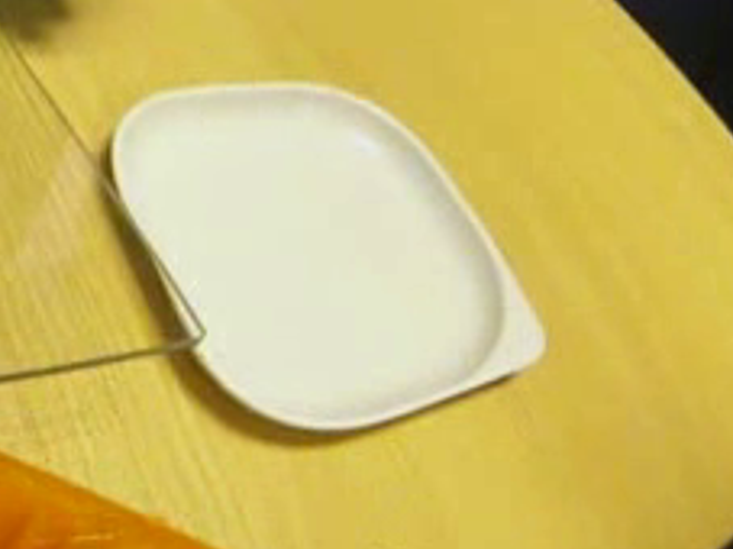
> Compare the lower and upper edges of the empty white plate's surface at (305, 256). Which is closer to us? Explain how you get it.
Normal (right, down, forward): (0.54, -0.54, -0.64)
Result: The lower edge
